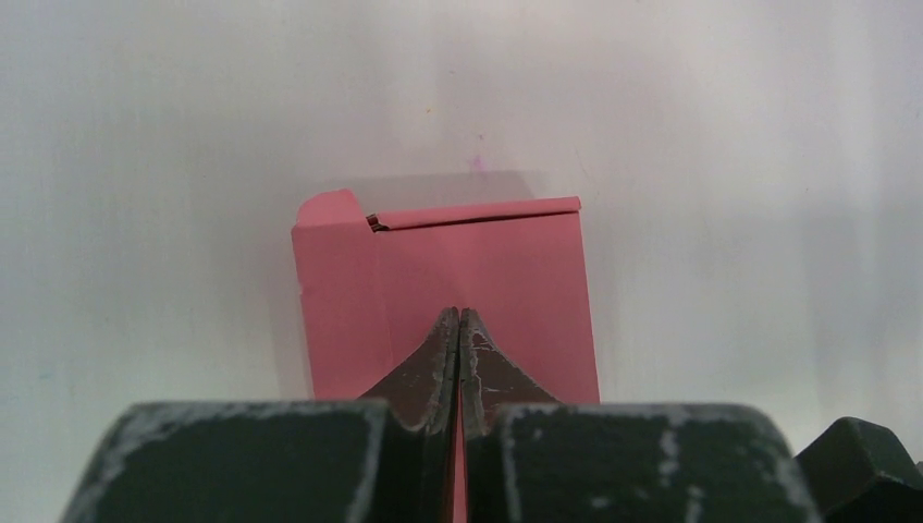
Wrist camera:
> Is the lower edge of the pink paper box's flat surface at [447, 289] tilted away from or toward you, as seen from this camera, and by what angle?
3 deg away.
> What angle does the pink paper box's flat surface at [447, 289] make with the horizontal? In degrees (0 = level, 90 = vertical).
2 deg.
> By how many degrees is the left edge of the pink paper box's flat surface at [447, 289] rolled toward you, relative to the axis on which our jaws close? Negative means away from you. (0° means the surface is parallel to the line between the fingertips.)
27
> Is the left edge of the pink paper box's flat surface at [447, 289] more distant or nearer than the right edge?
Nearer.
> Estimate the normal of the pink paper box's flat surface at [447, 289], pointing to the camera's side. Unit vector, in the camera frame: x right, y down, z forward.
(0.45, 0.00, -0.90)
